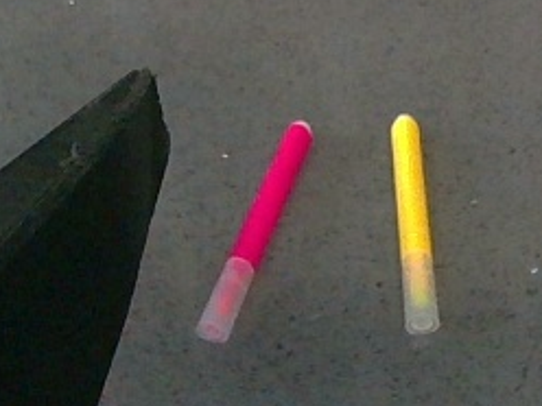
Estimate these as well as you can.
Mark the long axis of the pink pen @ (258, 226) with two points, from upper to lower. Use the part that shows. (305, 122) and (207, 340)
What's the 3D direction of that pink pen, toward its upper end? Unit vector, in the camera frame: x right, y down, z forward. (0.33, -0.74, 0.59)
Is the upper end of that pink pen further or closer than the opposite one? Further.
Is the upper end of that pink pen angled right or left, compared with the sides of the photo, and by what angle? Right by 24°.
